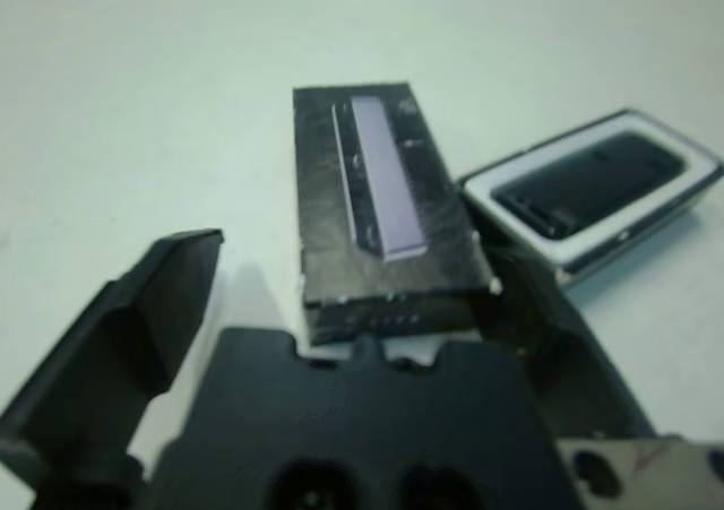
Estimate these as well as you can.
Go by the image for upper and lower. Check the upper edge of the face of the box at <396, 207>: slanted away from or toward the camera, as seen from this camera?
Away.
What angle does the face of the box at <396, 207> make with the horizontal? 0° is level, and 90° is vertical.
1 degree.
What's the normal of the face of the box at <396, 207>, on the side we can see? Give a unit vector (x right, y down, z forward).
(0.06, -0.58, -0.81)
